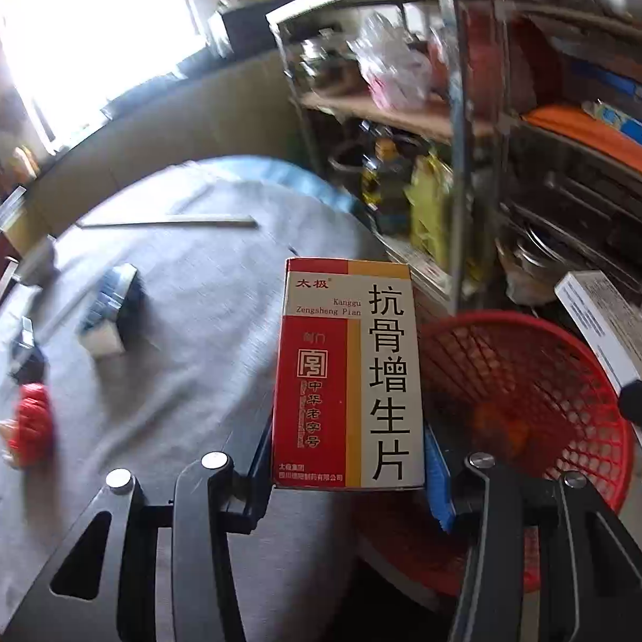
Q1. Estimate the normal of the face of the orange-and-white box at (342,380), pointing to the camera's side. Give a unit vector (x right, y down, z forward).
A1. [0.02, -0.45, -0.89]

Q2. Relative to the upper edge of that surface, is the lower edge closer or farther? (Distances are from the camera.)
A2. Closer

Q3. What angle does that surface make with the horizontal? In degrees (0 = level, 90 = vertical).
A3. 19 deg

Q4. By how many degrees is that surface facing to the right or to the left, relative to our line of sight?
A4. Right by 5 deg

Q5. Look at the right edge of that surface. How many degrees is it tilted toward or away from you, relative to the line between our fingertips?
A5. Away by 4 deg

